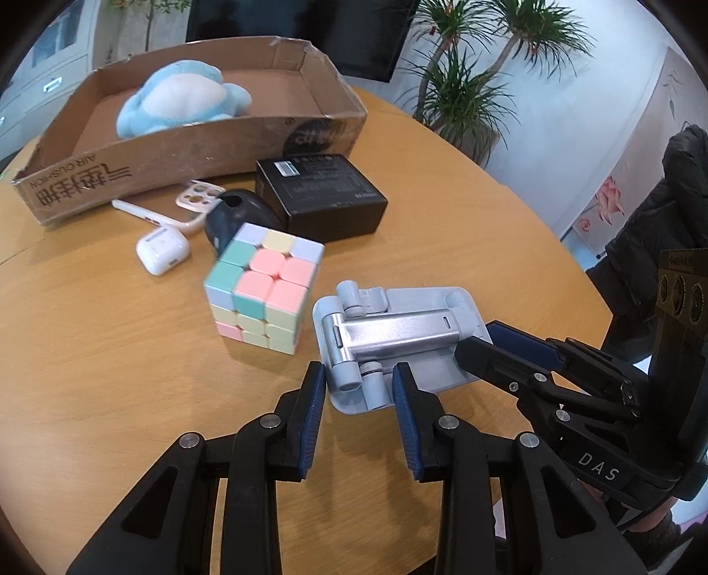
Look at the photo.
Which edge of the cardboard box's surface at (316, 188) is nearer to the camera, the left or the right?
the left edge
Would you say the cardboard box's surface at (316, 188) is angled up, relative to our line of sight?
yes
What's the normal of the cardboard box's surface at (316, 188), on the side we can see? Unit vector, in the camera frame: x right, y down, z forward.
[0.26, -0.59, -0.77]
